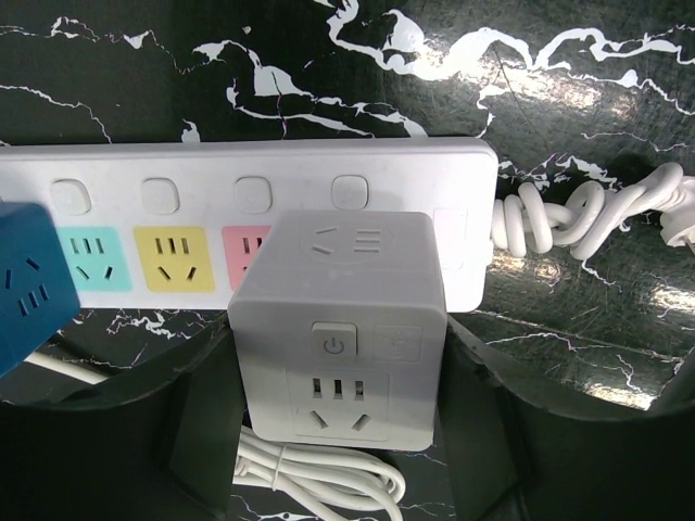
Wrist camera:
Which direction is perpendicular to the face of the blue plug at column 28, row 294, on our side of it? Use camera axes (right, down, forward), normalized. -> x=1.00, y=0.00, z=-0.10
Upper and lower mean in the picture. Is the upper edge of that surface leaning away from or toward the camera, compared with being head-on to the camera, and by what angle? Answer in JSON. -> {"direction": "toward", "degrees": 2}
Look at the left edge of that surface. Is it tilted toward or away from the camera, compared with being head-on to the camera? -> toward
